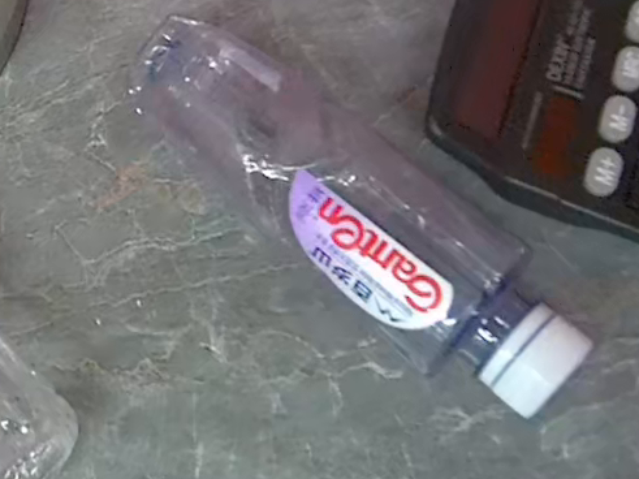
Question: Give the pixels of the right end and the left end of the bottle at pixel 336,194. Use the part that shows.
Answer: 560,387 and 153,36

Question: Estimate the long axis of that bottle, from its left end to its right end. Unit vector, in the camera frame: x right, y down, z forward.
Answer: x=0.71, y=0.64, z=-0.28

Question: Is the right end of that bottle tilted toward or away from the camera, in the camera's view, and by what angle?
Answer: toward the camera by 18°

